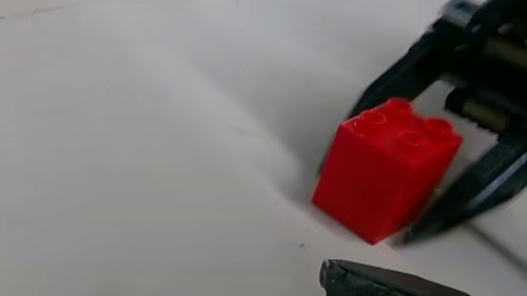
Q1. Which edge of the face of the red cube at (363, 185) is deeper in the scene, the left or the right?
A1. The left edge

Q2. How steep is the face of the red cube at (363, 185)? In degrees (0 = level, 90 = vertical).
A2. 89°

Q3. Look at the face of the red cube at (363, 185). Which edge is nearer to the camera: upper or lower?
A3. The upper edge

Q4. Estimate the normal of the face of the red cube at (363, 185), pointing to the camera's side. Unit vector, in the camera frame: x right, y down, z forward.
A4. [-0.65, 0.26, -0.71]

